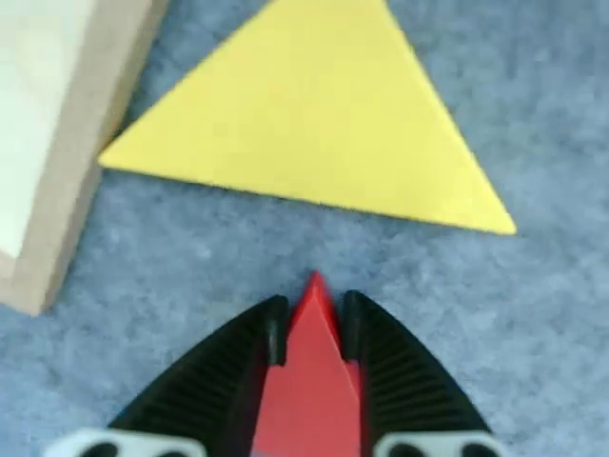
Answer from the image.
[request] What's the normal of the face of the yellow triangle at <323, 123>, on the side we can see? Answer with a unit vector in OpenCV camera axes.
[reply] (-0.11, 0.49, -0.86)
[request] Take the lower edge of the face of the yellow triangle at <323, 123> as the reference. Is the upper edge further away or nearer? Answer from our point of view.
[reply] Nearer.
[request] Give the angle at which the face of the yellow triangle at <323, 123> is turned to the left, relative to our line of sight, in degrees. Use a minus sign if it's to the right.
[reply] 4
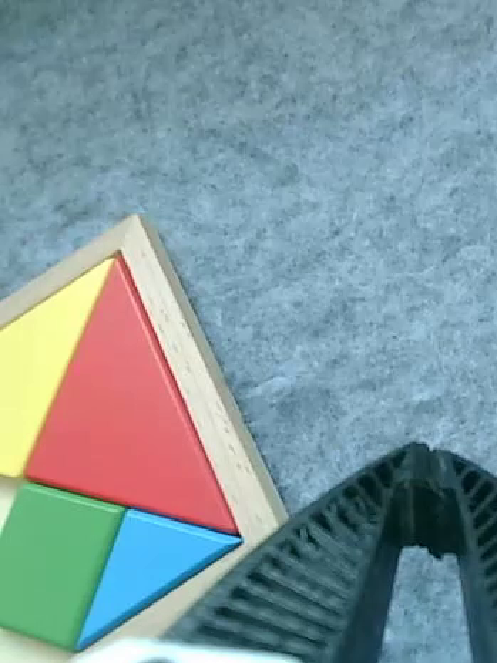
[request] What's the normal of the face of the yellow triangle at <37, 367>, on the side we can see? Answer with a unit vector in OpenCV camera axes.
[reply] (-0.52, -0.36, -0.77)
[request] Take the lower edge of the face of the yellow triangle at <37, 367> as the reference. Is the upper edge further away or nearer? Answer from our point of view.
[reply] Further away.
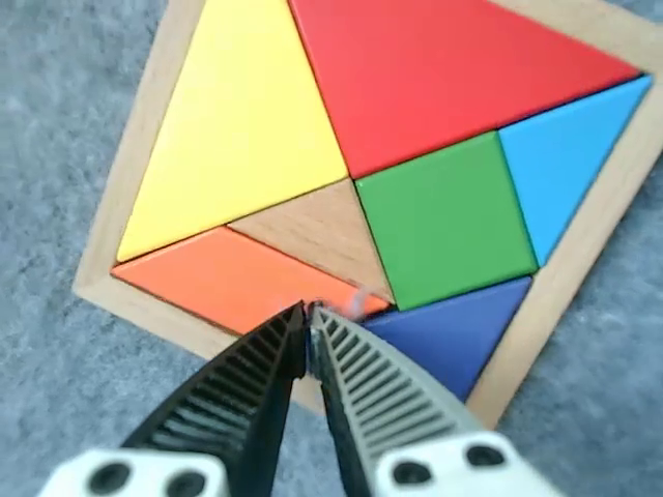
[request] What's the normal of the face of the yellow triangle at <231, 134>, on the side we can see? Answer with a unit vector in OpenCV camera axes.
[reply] (-0.16, 0.17, -0.97)
